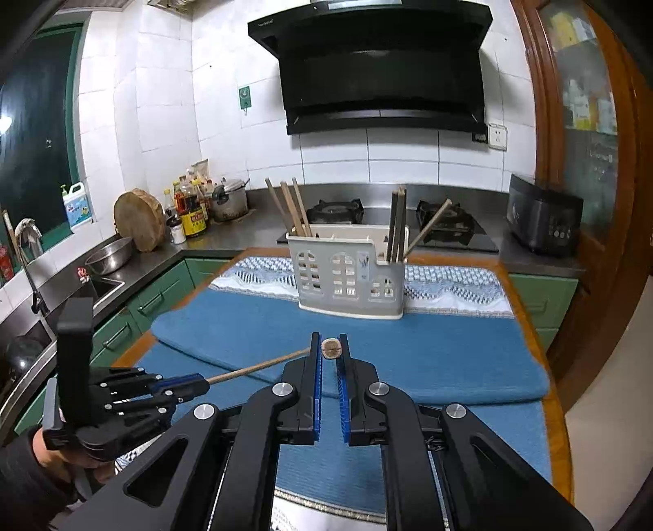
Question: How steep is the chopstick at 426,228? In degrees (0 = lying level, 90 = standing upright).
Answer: 56°

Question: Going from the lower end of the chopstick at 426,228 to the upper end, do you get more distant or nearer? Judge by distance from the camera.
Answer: Nearer

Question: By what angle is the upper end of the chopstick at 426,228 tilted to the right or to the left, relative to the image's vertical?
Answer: To the right by 40°

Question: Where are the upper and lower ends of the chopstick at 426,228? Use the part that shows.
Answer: 450,200 and 402,257

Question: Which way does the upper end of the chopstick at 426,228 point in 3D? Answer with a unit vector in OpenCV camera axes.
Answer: (0.32, -0.58, -0.75)

